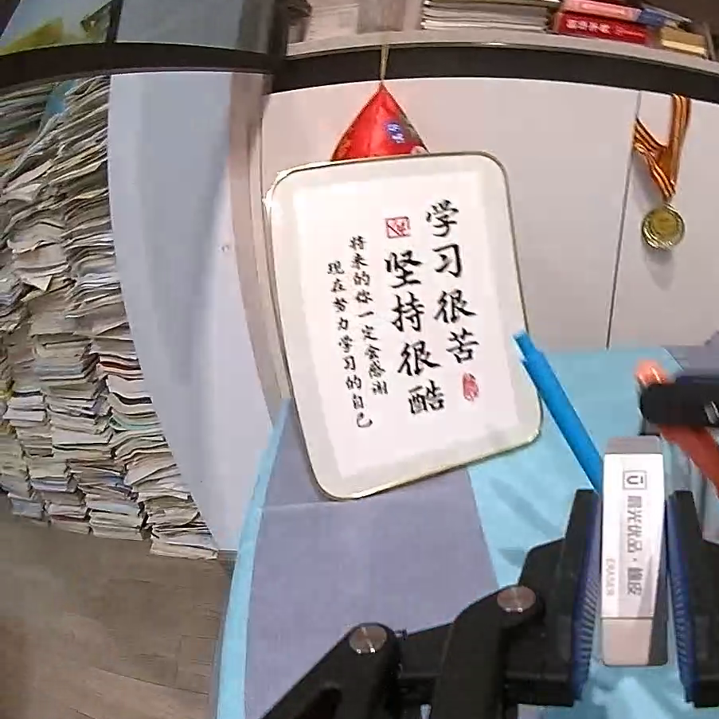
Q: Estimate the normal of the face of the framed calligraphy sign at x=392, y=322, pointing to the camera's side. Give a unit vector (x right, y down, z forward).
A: [0.09, 0.00, -1.00]
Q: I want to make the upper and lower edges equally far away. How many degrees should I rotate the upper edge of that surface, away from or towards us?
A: turn it 4° towards us
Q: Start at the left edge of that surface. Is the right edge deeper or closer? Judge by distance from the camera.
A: deeper
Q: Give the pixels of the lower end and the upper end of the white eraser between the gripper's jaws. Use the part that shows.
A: x=634, y=667 and x=636, y=436
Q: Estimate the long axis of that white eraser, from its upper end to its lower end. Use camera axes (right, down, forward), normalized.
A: [-0.30, 0.82, -0.48]
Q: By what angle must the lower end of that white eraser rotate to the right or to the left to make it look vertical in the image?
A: 0°
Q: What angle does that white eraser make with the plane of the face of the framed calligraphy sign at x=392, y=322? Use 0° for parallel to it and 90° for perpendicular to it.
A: 27°
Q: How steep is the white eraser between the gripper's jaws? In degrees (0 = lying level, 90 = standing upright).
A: 29°
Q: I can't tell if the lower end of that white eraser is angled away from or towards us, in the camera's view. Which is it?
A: towards us
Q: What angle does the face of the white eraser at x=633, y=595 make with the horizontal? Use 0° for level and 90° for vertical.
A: 33°
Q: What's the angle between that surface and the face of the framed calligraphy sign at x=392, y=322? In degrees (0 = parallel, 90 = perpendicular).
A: 51°
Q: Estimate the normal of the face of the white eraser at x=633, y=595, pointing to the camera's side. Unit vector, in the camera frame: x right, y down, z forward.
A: [-0.49, -0.54, -0.69]
